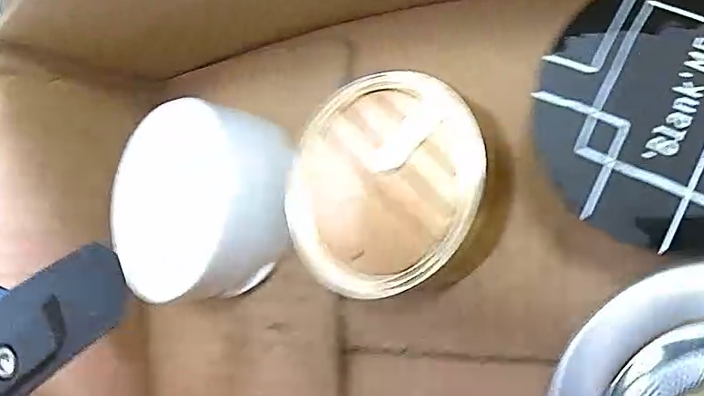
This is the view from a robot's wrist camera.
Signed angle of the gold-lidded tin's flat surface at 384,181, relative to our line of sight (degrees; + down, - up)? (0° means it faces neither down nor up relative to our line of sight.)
-7

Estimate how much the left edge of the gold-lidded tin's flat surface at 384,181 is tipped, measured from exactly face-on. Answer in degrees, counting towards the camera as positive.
-31

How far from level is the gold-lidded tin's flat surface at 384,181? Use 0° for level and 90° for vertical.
1 degree

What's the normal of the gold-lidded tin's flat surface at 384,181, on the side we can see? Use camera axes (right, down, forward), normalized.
[-0.56, -0.08, -0.82]

